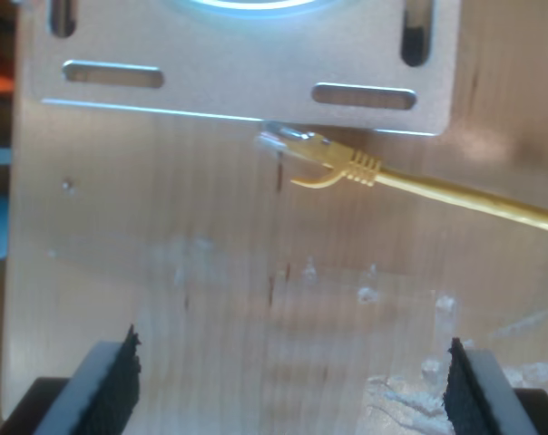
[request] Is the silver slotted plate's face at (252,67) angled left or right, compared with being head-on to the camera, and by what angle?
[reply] 6° left
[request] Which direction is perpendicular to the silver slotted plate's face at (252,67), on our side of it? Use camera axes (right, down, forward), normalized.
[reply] (-0.07, 0.11, -0.99)
